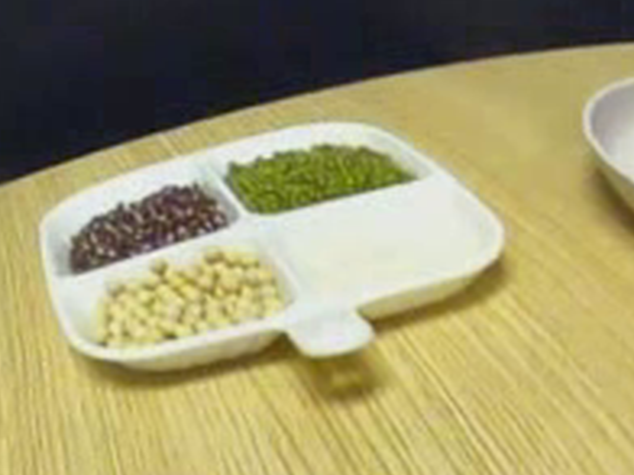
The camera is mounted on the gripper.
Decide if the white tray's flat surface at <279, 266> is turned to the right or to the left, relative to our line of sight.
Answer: left
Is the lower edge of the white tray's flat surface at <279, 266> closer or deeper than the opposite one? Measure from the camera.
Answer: closer
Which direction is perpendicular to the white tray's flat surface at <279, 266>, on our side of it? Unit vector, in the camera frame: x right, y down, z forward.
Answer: x=-0.27, y=-0.84, z=-0.47
